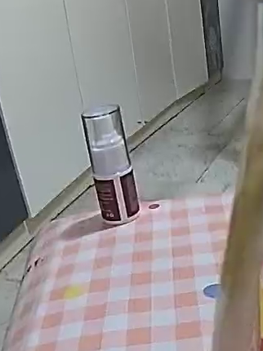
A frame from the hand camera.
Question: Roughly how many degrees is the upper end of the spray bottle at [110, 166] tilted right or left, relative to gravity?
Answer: 2 deg right

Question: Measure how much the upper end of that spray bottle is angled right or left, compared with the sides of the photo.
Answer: 10 deg left

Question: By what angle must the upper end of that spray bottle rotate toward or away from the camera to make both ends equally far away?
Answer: turn it 13 deg away from the camera

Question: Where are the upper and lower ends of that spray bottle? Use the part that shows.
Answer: [100, 109] and [121, 223]

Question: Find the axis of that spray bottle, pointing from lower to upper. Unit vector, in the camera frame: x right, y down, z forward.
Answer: x=-0.17, y=-0.95, z=-0.25

